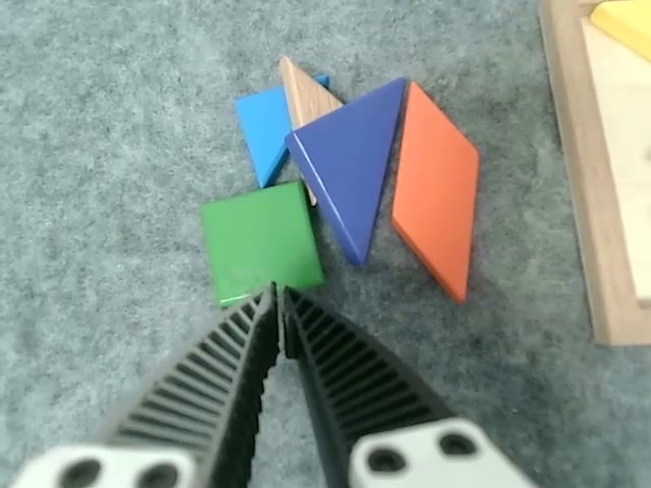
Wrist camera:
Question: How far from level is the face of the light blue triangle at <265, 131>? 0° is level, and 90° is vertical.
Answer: 3 degrees

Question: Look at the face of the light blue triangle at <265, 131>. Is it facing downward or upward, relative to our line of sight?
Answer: Up

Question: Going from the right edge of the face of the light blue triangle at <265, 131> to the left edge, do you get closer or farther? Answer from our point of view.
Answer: Farther

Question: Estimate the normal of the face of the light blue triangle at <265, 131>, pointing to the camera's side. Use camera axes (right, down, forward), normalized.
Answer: (-0.11, -0.17, -0.98)

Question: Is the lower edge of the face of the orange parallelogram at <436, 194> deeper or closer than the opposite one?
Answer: Closer

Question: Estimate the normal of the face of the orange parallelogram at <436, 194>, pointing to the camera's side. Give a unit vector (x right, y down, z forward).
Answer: (-0.08, -0.20, -0.98)

